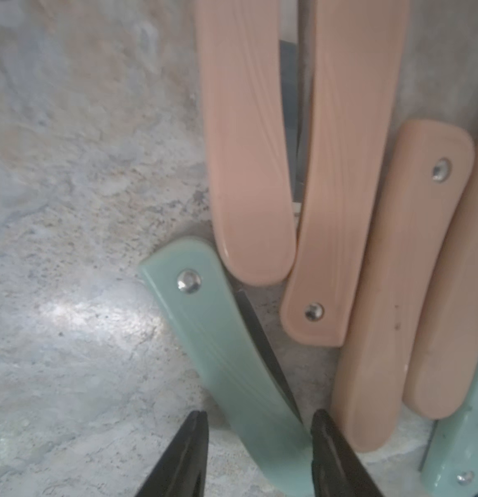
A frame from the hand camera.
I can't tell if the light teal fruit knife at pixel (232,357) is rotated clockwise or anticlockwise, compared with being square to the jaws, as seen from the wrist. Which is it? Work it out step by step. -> Ends: upper (170,243); lower (308,496)
Axis, lower to upper (right, down, forward): x=-0.46, y=-0.87, z=-0.15
Fingers: x=0.07, y=-0.41, z=0.91
Result: Anticlockwise
